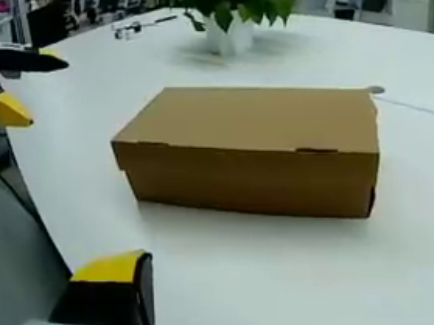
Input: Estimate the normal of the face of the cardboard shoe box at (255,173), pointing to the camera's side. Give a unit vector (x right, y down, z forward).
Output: [-0.31, 0.61, -0.73]
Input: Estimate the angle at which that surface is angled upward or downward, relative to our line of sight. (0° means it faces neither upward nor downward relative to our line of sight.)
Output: 41° down.
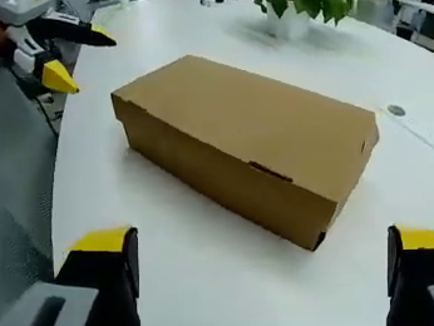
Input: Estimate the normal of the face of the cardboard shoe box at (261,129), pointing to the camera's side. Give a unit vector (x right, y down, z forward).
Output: [-0.06, -0.72, -0.70]
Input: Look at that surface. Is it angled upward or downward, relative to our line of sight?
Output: Up.
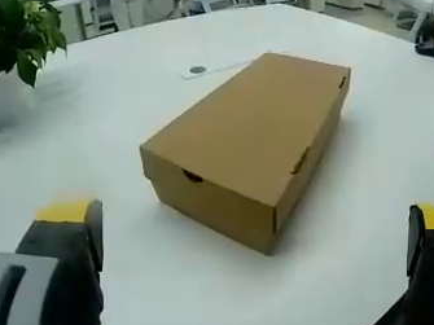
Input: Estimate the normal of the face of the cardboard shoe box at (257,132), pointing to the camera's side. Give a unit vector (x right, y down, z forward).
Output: [-0.10, -0.72, -0.68]
